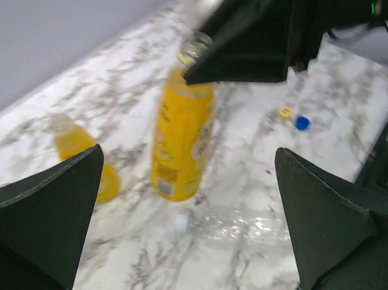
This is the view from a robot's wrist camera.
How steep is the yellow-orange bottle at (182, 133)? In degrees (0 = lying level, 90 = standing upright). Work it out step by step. Ends: lower (174, 201); upper (190, 66)
Axis, upper to lower (right, down, forward): (-0.11, 0.72, 0.69)
Up: (-0.04, -0.53, -0.85)
Result: 73 deg
